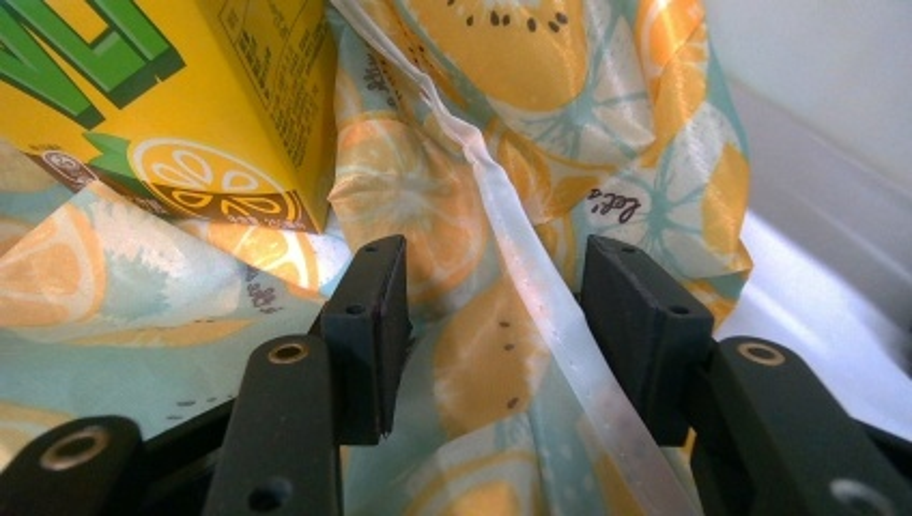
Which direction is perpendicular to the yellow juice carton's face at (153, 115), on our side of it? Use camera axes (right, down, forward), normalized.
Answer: [-0.11, 0.86, -0.51]
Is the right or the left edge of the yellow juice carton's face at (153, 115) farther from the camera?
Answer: left
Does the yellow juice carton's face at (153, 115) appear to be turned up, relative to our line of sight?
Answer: no
